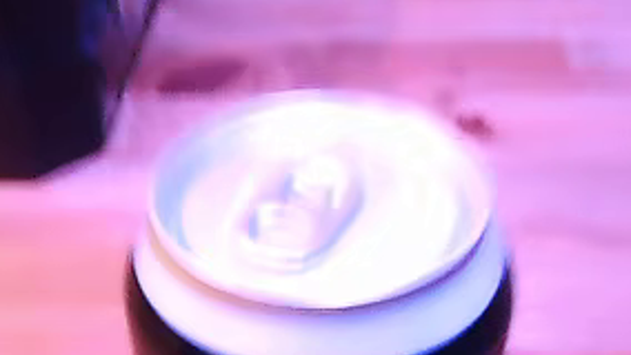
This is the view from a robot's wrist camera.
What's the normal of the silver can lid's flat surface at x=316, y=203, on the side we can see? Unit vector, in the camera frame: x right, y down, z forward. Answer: x=0.00, y=-0.77, z=-0.64
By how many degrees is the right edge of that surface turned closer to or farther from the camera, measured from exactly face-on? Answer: 0 deg
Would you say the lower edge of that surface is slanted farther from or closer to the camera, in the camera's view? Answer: closer
